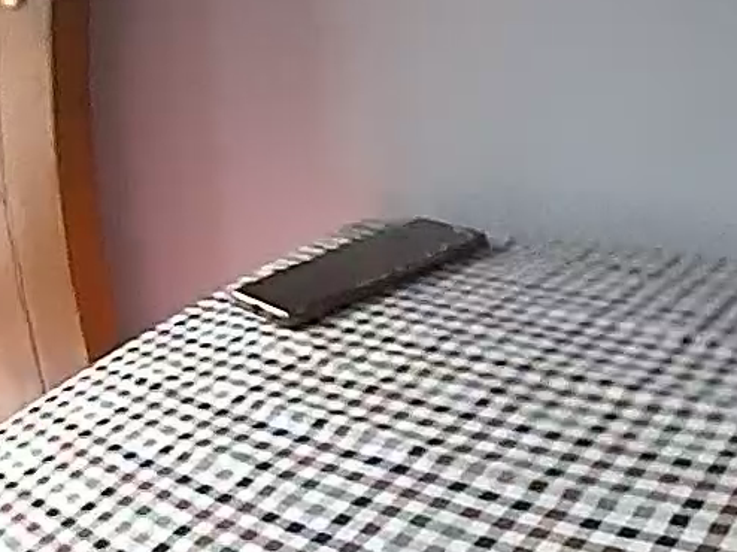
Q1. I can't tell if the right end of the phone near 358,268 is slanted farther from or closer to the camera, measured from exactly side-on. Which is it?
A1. Farther.

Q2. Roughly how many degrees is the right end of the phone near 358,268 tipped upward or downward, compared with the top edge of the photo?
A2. 20 degrees up.

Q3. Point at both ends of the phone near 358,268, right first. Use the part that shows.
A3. 482,224 and 236,316

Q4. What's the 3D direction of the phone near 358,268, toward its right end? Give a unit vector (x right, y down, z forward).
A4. [0.82, -0.28, 0.50]

